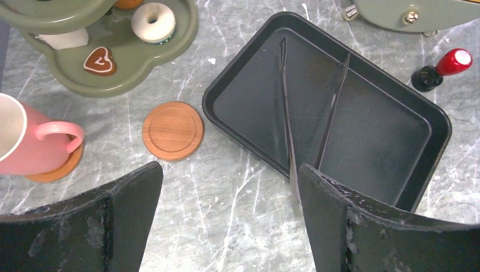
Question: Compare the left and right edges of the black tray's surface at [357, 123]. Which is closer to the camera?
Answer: The left edge.

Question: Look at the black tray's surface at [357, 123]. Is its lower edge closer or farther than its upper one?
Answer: Closer.

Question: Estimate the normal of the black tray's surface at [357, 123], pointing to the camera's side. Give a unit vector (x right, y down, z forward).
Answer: x=0.07, y=-0.26, z=-0.96

